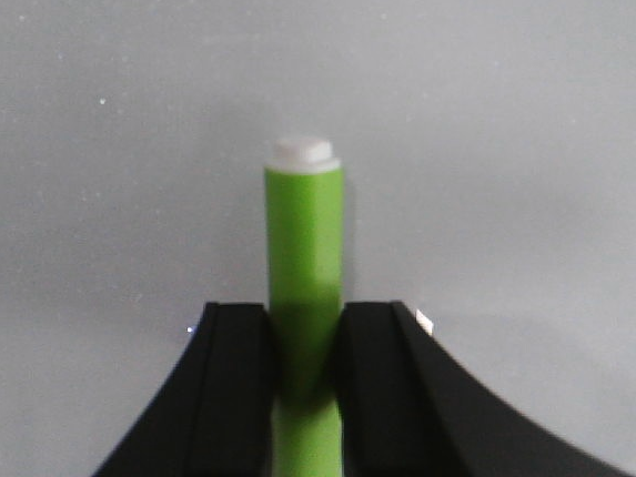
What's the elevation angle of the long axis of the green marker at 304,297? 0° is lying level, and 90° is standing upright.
5 degrees
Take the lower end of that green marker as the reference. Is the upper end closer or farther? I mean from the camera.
closer
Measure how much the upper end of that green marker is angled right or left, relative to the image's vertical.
1 degree left
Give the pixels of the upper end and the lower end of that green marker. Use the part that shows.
301,138 and 308,476
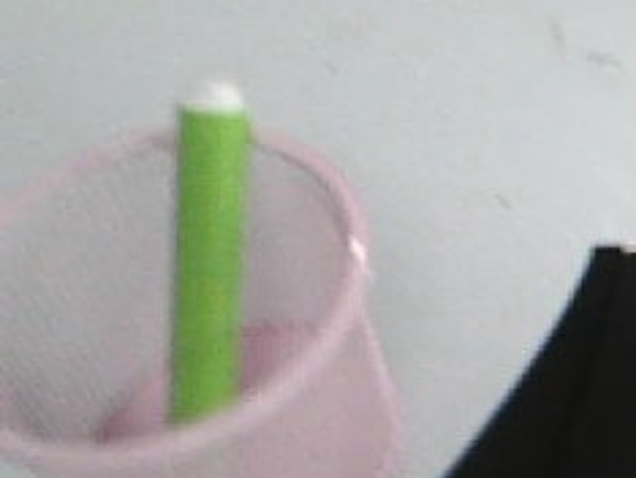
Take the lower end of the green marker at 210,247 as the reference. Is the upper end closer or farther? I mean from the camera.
closer
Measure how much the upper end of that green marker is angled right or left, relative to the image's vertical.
2 degrees right
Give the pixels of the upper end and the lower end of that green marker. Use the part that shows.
215,82 and 205,419
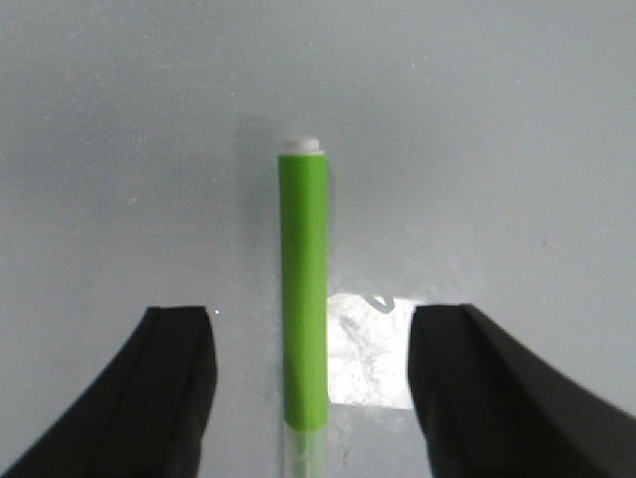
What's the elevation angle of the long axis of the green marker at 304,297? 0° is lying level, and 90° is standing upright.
4 degrees
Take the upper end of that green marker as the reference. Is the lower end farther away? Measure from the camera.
yes
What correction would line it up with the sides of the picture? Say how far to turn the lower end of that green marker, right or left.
0 degrees
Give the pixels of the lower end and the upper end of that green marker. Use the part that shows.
305,477 and 302,138
